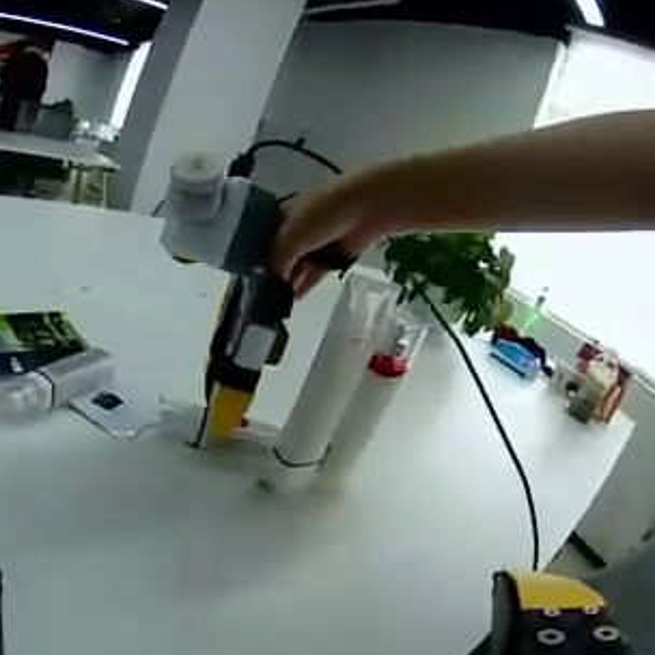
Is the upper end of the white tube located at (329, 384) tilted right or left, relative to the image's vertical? Right.
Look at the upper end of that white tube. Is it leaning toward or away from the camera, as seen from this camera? Toward.
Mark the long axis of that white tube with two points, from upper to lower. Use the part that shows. (377, 276) and (278, 490)
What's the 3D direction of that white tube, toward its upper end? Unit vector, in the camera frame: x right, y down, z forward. [0.38, -0.89, -0.26]
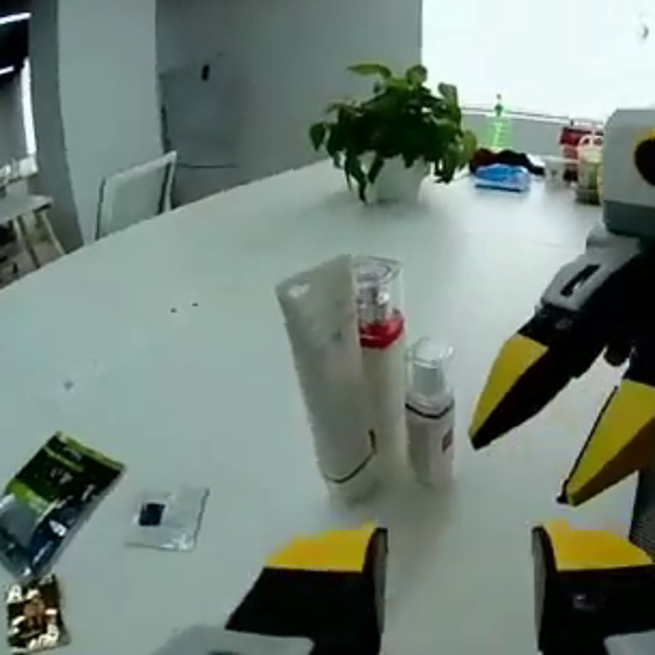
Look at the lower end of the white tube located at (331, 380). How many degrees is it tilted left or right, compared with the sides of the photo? 10° right.
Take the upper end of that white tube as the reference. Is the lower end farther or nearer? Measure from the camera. Farther.
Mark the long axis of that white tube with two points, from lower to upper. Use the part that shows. (356, 498) and (313, 261)
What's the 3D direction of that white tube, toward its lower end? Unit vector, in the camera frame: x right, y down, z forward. [0.14, 0.87, 0.47]
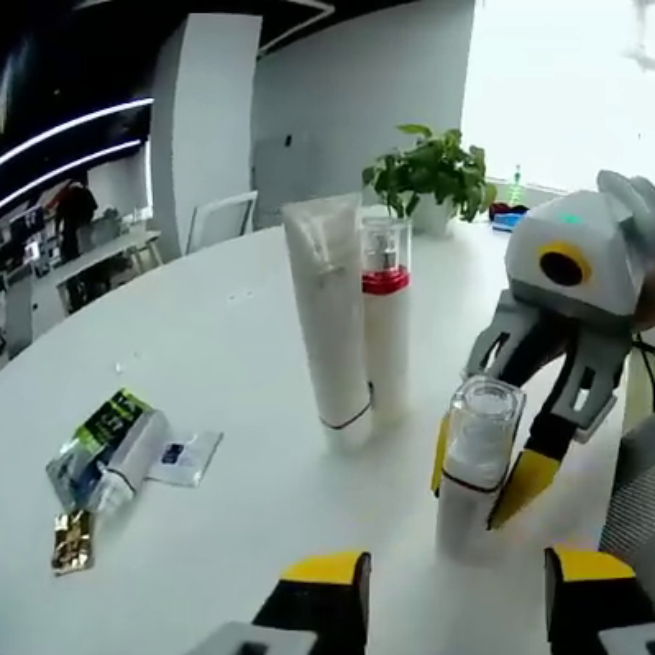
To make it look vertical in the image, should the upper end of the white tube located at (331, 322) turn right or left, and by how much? Turn it 6° right.
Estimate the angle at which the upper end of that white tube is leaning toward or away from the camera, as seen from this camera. 27° toward.
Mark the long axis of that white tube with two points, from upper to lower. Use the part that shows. (322, 197) and (350, 446)
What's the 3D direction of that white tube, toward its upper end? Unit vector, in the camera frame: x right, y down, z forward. [-0.12, -0.90, -0.41]
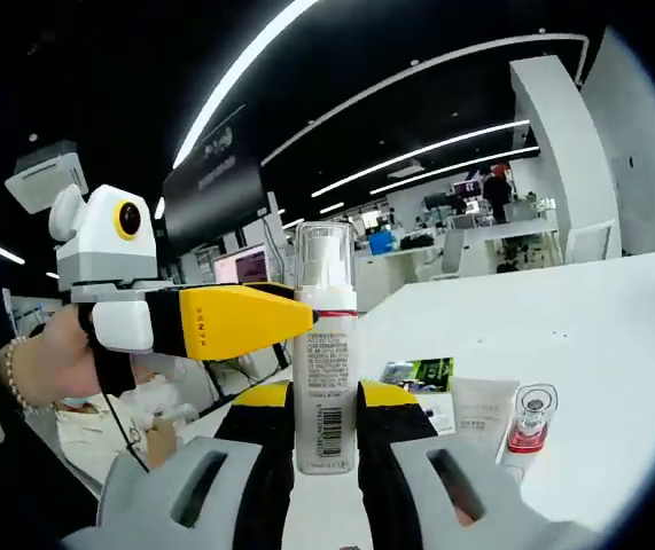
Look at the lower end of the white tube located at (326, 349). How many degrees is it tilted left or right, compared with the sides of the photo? 1° left.
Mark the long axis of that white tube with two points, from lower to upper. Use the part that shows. (323, 474) and (329, 222)
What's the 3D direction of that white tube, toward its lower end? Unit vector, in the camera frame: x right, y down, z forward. [-0.02, 0.98, -0.20]
